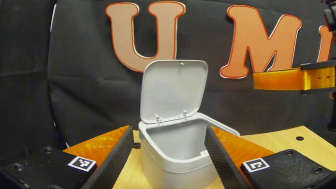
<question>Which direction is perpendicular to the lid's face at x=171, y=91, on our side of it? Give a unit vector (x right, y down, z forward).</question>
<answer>[0.48, 0.44, -0.76]</answer>
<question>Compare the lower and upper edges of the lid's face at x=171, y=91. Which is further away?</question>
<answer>Lower.</answer>
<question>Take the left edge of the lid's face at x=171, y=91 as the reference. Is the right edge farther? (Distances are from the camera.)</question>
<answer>Yes.</answer>
